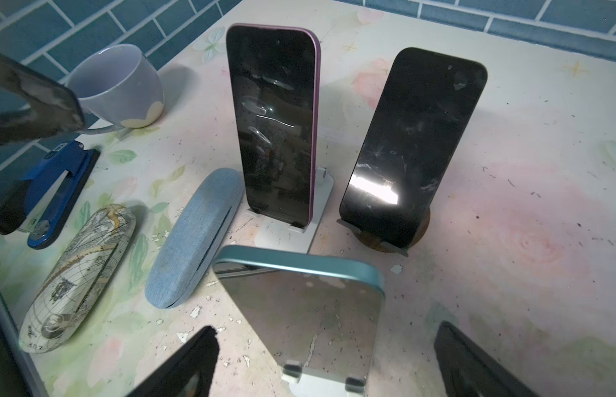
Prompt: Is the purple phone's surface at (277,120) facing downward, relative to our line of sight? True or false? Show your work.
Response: Normal (right, down, forward): [-0.42, 0.47, -0.78]
Result: True.

